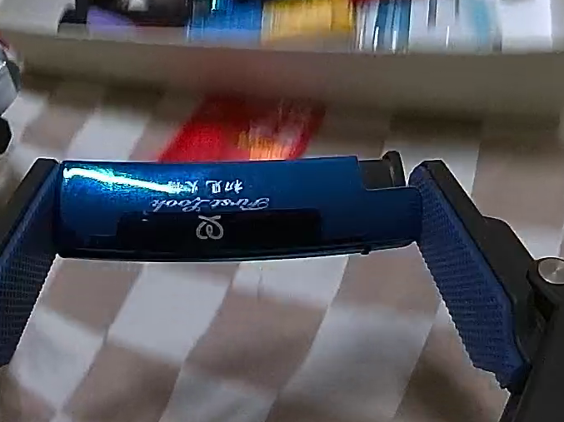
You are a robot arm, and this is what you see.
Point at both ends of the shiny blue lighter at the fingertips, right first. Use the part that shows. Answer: <420, 197> and <55, 212>
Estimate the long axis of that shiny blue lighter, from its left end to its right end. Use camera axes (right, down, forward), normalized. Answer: x=0.99, y=-0.06, z=0.10
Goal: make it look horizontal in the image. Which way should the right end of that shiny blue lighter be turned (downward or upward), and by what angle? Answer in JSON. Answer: {"turn": "down", "degrees": 2}
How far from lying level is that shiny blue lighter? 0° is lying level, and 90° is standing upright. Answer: 17°
